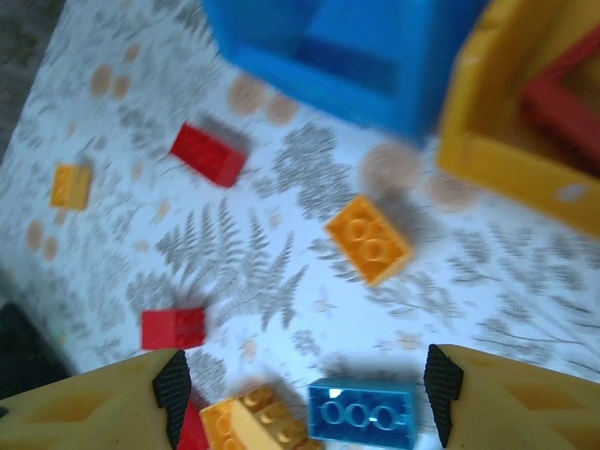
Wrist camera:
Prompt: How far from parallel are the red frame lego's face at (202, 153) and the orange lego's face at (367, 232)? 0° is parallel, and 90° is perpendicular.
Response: 5 degrees

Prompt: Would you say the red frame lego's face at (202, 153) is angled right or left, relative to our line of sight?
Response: left

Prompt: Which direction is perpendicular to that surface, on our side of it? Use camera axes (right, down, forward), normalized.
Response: [-0.47, -0.06, -0.88]

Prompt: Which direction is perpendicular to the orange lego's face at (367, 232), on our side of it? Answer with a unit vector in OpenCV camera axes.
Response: [-0.46, -0.14, -0.88]

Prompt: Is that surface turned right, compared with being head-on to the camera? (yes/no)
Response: no

